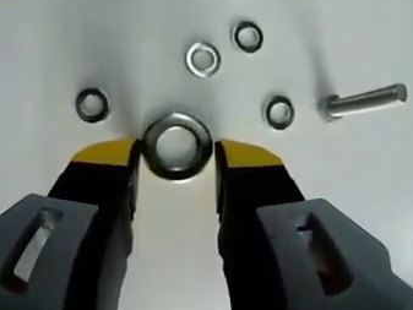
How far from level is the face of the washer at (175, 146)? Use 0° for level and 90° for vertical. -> 0 deg
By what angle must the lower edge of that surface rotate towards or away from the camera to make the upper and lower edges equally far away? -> turn it 5 deg towards the camera
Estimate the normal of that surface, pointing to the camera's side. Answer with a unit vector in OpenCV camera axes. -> x=0.15, y=0.12, z=-0.98
